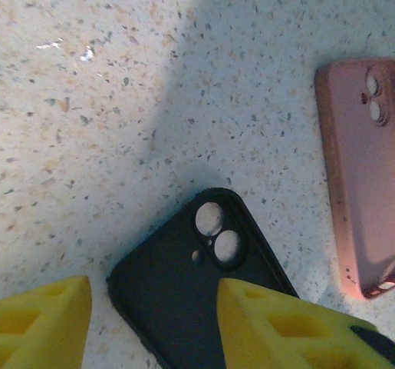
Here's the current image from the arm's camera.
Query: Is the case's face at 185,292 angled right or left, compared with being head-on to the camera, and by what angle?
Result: 31 deg right
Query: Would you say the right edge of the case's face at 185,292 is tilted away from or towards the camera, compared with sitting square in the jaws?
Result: away
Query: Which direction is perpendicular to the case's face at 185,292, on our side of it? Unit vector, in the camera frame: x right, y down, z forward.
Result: (0.53, -0.03, -0.85)
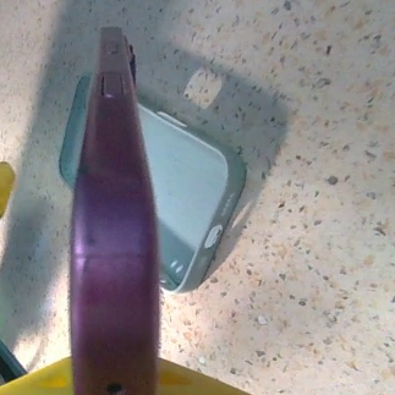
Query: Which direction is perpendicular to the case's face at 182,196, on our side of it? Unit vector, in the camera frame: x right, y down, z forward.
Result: (-0.73, -0.07, -0.68)
